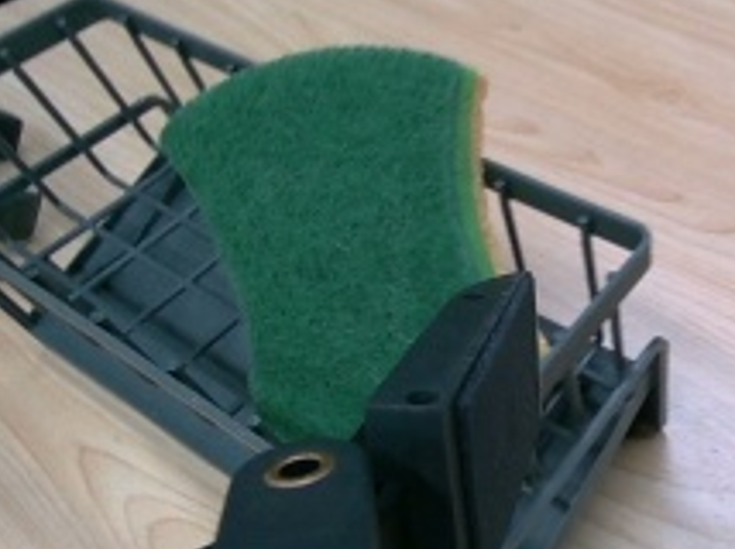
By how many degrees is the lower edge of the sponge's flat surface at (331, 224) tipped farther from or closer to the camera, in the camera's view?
2 degrees farther.

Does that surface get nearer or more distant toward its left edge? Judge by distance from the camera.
More distant.

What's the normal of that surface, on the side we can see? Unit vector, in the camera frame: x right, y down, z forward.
x=-0.43, y=0.09, z=-0.90

